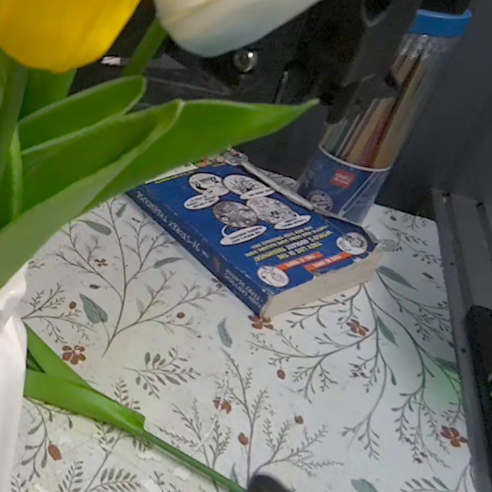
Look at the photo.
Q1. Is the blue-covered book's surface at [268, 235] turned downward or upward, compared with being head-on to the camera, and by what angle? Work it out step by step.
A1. Normal (right, down, forward): x=0.25, y=-0.77, z=-0.59
Result: upward by 54°

